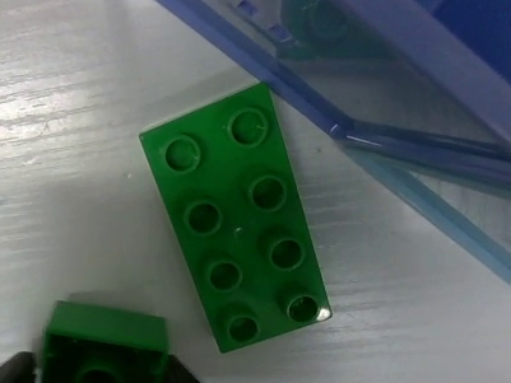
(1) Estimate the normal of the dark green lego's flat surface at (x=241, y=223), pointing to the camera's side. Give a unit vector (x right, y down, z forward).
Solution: [0.22, 0.15, -0.96]
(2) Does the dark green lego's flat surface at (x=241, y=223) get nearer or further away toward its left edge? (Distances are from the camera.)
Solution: Nearer.
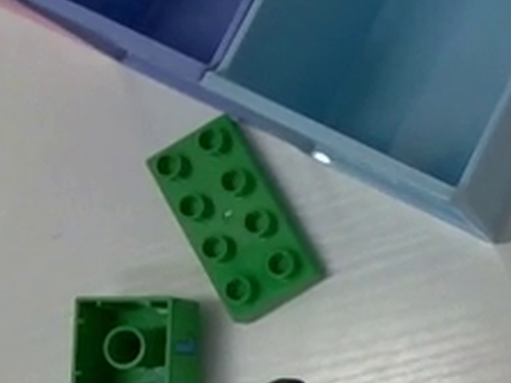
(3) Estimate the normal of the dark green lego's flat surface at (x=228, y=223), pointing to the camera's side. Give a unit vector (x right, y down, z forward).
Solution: [-0.36, -0.19, -0.91]
